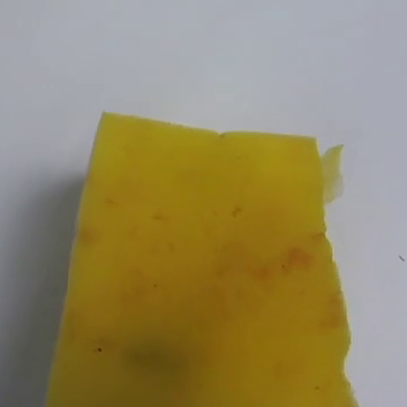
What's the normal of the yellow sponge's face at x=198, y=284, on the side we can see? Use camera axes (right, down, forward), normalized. [0.14, -0.37, -0.92]
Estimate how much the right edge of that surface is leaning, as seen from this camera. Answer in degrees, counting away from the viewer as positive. 8
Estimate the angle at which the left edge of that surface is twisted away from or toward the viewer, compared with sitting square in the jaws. 6° toward
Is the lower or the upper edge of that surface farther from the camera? upper
